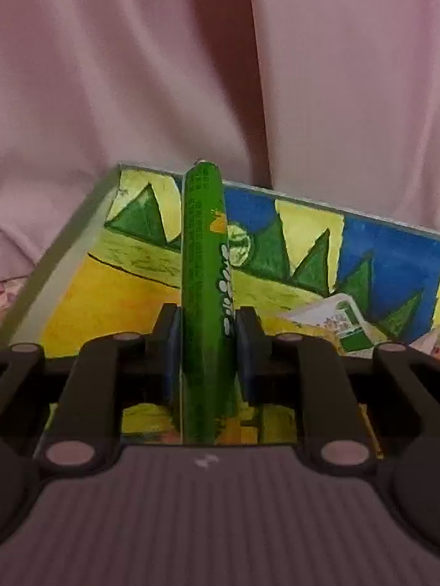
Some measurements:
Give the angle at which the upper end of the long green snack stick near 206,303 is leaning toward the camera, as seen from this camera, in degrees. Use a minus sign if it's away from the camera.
-35
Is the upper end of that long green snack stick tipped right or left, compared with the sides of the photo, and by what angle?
Left by 1 degree
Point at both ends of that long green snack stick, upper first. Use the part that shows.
203,161 and 209,444
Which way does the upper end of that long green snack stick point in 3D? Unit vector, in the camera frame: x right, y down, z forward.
(-0.04, -0.84, 0.55)
